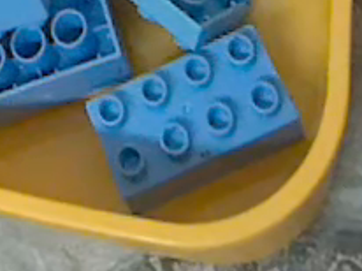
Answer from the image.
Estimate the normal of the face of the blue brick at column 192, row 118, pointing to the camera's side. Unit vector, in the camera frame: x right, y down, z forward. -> (-0.20, -0.32, -0.92)
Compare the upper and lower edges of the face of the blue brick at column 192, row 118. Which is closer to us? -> The lower edge
